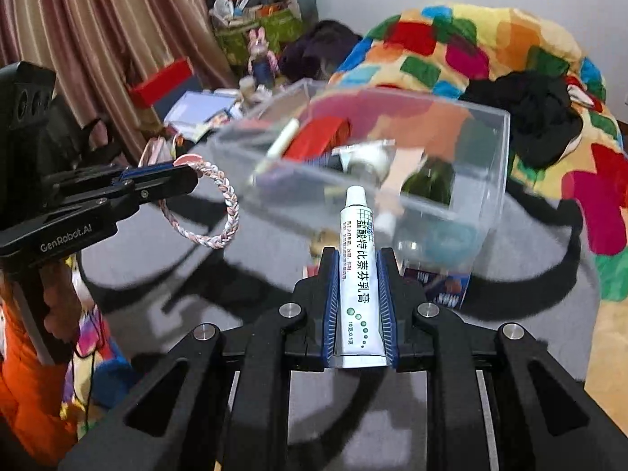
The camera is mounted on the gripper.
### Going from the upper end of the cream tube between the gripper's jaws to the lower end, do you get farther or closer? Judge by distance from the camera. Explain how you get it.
Ends: lower (358, 356); upper (356, 186)
Axis, upper to lower (right, down, forward): x=-0.08, y=0.85, z=-0.52
Result: Closer

